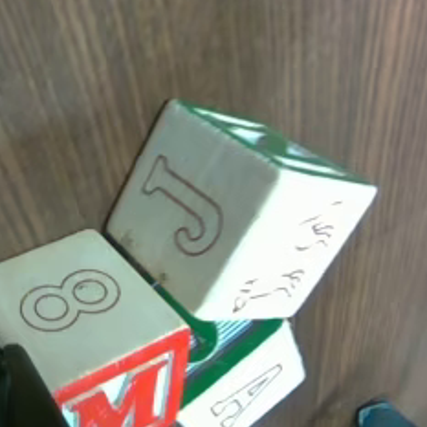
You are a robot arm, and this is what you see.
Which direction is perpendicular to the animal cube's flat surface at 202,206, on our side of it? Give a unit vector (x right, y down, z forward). [-0.59, -0.07, -0.81]
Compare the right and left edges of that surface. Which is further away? Left
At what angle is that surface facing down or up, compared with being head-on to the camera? Up by 6 deg
